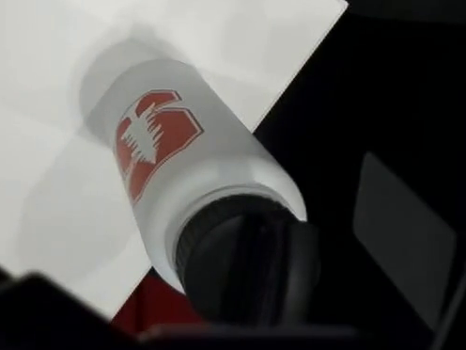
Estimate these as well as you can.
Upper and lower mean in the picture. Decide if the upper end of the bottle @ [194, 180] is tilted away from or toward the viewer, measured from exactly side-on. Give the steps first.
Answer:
Ends: upper [116, 44]; lower [279, 330]
Axis, lower to upper (right, down, forward): x=-0.32, y=-0.49, z=0.81
Result: away
